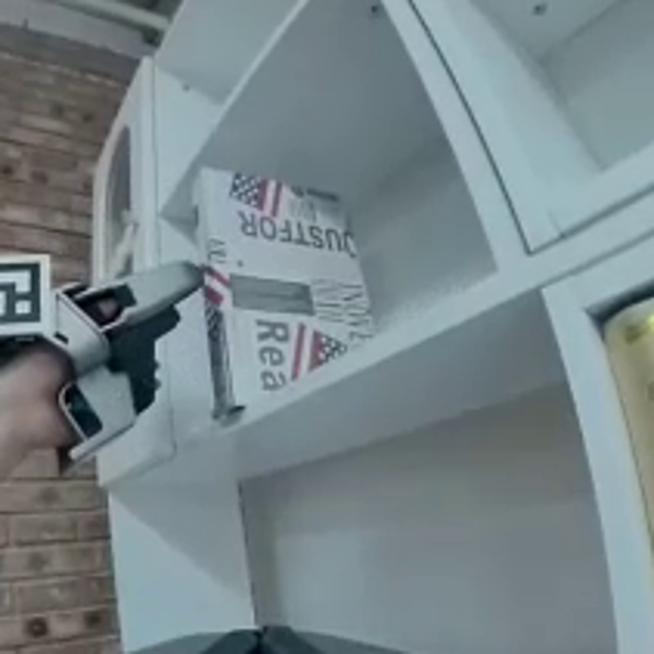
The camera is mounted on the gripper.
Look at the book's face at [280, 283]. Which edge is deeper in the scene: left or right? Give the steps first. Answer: Normal (right, down, forward): x=0.51, y=-0.43, z=-0.75
Result: The right edge
